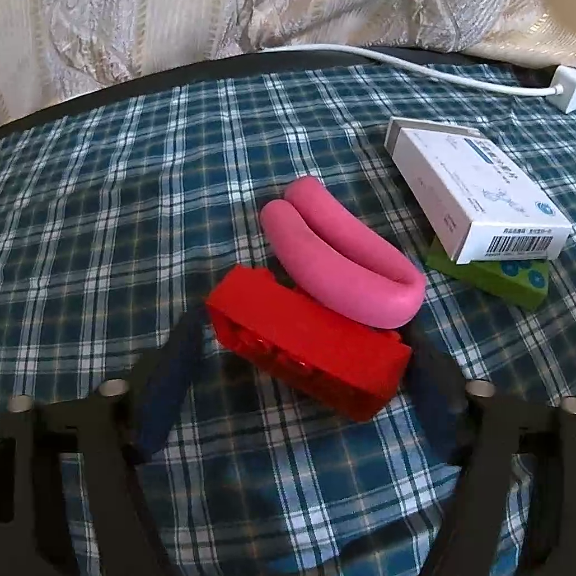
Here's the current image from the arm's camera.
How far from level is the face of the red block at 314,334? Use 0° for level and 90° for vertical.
1°
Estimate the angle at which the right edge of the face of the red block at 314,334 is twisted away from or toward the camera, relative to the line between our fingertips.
0°
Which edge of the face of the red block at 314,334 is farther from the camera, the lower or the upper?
Upper
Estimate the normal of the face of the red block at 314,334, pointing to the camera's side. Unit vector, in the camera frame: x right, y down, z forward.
[-0.01, -0.49, -0.87]
